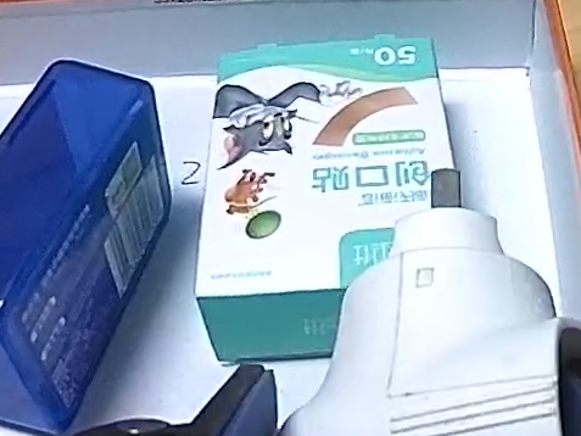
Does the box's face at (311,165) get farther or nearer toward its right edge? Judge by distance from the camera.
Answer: nearer
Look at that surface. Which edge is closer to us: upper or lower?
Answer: lower
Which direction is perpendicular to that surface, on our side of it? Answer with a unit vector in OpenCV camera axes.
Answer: x=-0.14, y=-0.67, z=-0.73
